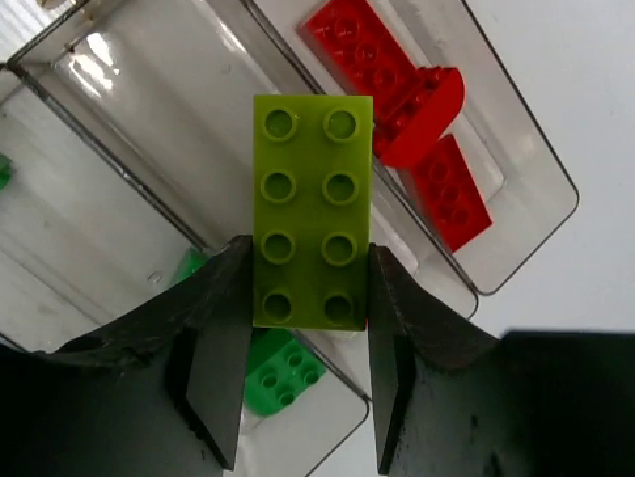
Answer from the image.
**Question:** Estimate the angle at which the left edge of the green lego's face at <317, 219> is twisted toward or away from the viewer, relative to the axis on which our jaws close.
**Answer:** 0°

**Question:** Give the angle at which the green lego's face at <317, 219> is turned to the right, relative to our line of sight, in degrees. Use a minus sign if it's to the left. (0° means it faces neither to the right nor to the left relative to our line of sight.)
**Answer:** -2

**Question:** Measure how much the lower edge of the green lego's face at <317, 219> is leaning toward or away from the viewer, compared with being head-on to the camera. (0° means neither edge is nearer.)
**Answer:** away by 5°

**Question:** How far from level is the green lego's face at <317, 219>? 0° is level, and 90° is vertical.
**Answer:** 23°

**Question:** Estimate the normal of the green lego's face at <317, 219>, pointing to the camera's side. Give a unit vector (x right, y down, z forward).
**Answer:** (-0.04, 0.12, -0.99)

